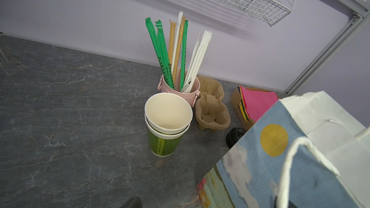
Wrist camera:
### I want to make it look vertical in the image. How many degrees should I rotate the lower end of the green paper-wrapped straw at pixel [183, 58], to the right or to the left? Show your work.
Ends: lower [181, 90]; upper [185, 19]
Result: Turn it right by 3 degrees.

